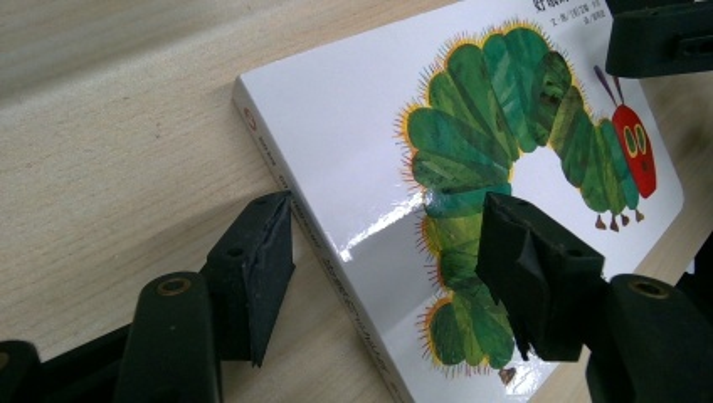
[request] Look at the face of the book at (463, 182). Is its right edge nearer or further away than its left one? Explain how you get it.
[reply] Normal (right, down, forward): (0.42, -0.10, -0.90)
Result: further away
